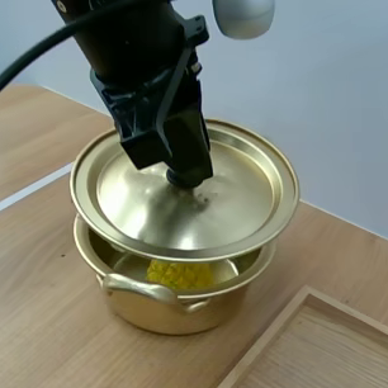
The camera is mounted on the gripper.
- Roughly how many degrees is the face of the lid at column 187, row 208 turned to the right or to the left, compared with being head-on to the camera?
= 8° to the right.
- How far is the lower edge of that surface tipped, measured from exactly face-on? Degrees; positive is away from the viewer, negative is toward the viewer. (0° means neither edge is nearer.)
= -43
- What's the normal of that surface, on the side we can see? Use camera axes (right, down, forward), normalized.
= (0.11, -0.70, -0.70)
